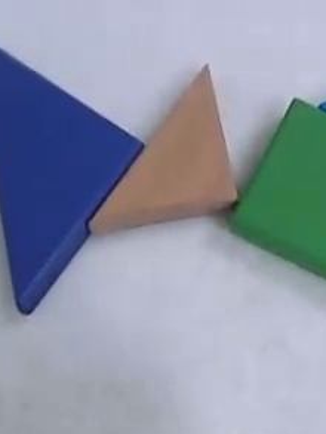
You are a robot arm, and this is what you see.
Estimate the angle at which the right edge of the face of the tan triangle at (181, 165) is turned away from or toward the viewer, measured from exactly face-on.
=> 5° toward.
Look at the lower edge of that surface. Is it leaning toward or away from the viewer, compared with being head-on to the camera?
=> Toward.
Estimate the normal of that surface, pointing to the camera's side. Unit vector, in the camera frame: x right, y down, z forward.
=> (-0.11, -0.36, -0.93)
